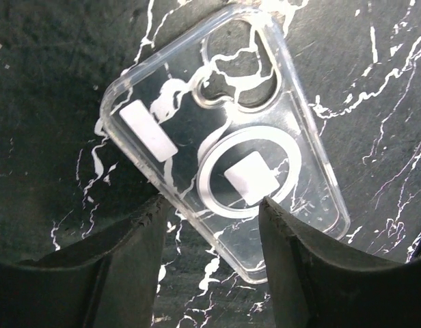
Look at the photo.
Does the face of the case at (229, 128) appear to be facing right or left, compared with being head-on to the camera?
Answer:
Right.
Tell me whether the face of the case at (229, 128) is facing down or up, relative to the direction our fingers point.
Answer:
Up.
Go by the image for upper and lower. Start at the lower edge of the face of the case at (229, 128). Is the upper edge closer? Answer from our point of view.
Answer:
Yes.
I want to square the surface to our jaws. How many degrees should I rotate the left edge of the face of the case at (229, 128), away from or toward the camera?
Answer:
Turn it 14 degrees away from the camera.
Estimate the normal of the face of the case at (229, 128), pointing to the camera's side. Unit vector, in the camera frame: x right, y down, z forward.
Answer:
[0.23, 0.50, -0.83]
